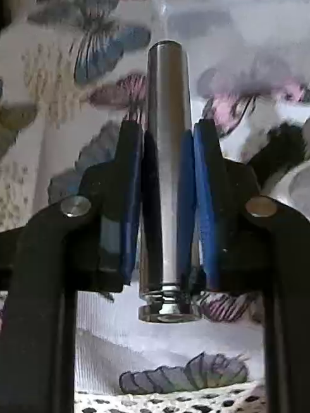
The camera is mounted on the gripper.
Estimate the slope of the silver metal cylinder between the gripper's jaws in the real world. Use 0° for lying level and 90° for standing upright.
1°
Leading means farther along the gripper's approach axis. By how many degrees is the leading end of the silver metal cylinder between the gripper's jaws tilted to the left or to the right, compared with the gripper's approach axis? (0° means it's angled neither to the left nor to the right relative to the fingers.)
1° right
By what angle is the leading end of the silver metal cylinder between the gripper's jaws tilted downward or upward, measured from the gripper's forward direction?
25° up
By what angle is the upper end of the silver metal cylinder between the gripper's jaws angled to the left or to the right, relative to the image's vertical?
1° right
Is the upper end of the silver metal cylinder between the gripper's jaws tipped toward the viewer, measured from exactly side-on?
nope
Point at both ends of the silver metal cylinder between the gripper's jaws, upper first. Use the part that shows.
(168, 41) and (165, 322)
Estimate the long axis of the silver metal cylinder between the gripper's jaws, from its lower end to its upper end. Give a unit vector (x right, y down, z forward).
[0.03, -0.91, 0.41]
